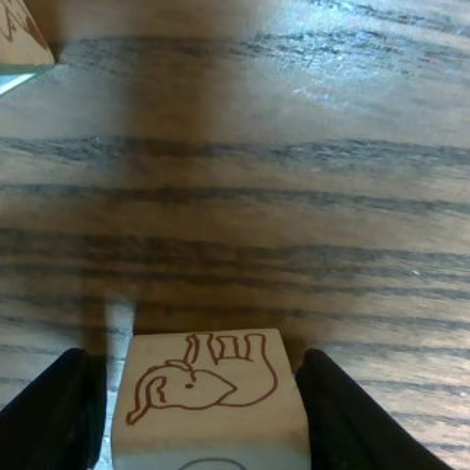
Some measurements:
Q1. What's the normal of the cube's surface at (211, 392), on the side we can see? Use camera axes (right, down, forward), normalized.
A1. (0.00, -0.91, -0.41)

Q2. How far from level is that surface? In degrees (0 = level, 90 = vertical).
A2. 85°

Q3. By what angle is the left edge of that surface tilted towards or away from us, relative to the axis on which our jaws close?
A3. Away from us by 3°

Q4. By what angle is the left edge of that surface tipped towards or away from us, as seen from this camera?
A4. Away from us by 1°

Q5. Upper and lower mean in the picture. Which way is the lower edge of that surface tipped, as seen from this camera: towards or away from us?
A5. Towards us

